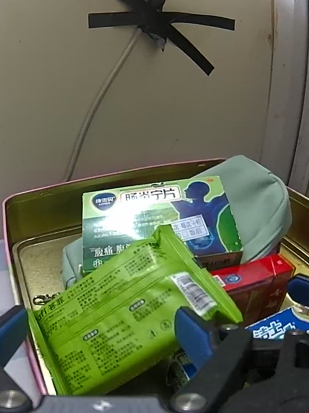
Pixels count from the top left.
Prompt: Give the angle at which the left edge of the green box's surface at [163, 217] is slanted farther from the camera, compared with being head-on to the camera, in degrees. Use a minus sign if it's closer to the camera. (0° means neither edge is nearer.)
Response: 0

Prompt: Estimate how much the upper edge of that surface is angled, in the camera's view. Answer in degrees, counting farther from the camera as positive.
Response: 38

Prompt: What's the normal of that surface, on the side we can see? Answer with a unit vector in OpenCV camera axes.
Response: (-0.03, -0.64, -0.77)

